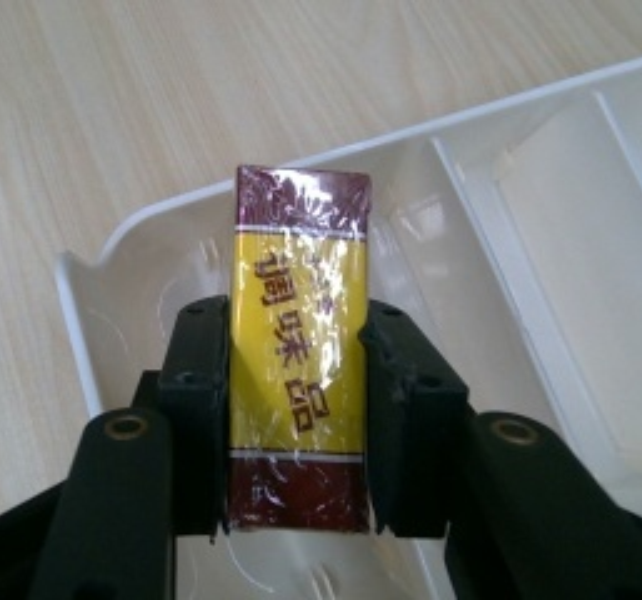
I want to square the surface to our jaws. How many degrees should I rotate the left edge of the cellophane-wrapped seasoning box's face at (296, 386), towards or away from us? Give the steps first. Normal (right, down, forward): [0.16, -0.23, -0.96]
Line between the fingertips: [0.99, 0.01, 0.16]
Result: 0°
